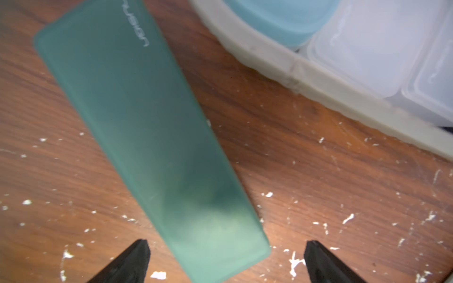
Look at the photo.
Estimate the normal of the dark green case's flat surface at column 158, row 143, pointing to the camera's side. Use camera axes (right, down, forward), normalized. (0.05, 0.12, -0.99)
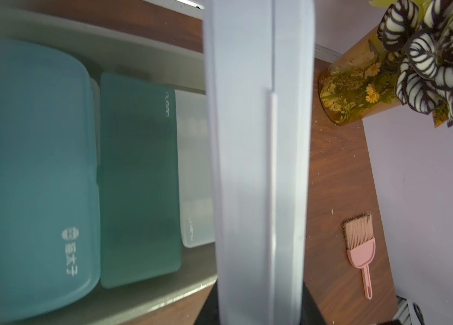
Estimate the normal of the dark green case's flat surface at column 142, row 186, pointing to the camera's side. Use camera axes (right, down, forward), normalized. (0.46, -0.17, -0.87)
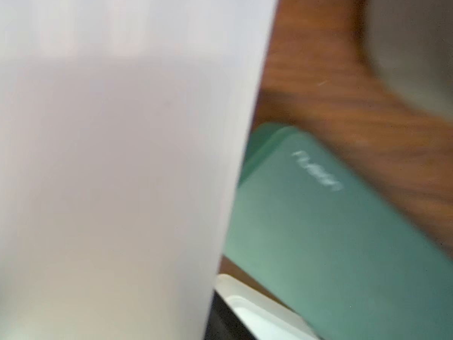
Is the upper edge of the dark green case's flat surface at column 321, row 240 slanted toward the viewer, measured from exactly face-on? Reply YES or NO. YES
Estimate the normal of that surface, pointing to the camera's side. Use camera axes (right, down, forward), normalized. (0.35, 0.38, -0.85)
